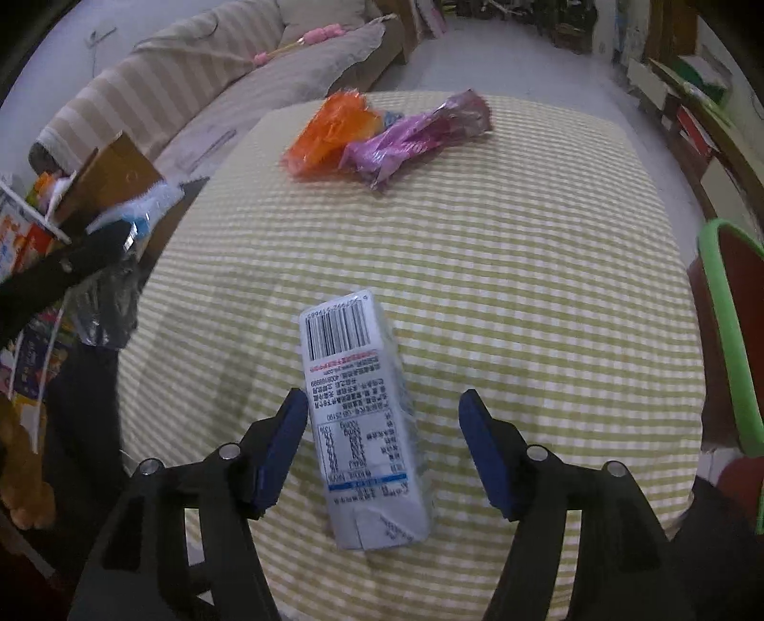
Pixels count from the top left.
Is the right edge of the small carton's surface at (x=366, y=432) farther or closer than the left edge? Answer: Closer.
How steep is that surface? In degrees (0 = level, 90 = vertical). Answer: 3 degrees.
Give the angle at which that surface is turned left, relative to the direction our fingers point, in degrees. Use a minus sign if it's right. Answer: 17
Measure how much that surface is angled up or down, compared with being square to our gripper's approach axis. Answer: 35 degrees up.
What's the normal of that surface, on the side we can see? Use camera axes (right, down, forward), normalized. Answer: x=-0.23, y=-0.38, z=-0.90
